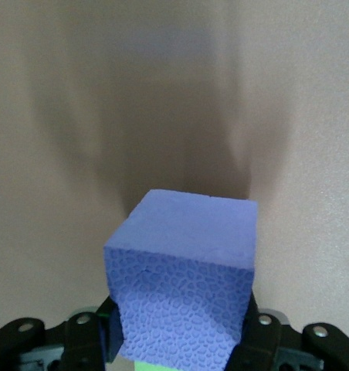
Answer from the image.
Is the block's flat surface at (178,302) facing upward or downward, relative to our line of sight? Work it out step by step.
Normal (right, down, forward): [-0.25, 0.33, -0.91]
Result: Downward
